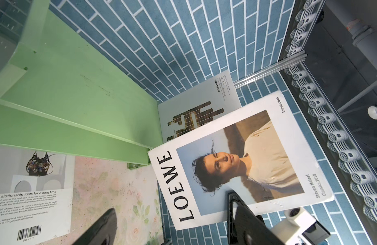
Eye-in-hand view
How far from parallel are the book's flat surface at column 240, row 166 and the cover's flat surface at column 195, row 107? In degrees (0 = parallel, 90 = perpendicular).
12 deg
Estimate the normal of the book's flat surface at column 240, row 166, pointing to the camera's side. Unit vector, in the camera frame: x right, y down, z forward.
[-0.23, -0.08, -0.97]
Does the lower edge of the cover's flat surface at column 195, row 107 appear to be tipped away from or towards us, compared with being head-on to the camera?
Towards
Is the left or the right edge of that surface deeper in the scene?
Left
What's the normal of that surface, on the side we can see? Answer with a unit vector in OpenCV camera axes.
[-0.27, -0.27, -0.92]
